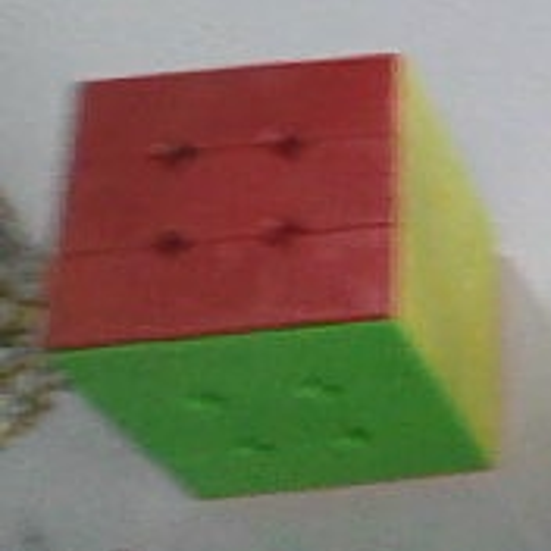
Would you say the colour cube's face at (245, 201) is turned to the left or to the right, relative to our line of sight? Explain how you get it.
Normal (right, down, forward): [-0.34, -0.55, -0.77]
Result: to the left
